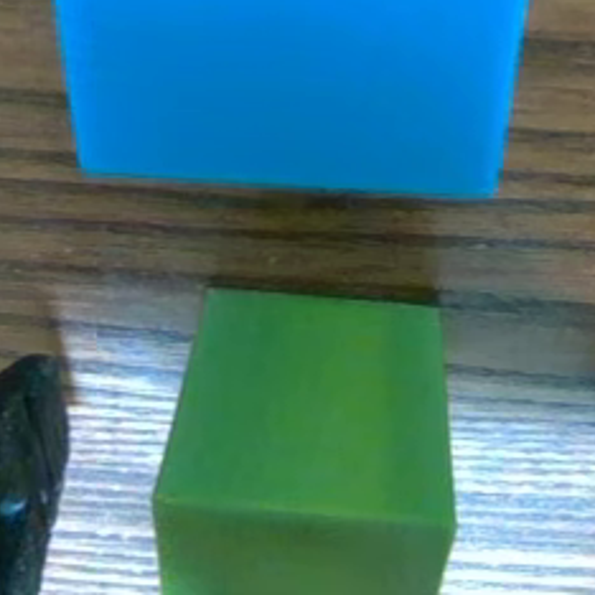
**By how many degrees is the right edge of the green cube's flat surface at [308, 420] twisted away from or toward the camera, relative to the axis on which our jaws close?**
2 deg away

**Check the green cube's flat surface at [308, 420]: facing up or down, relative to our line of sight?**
up

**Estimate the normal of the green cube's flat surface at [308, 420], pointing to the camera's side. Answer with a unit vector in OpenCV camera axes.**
(0.03, -0.73, -0.68)

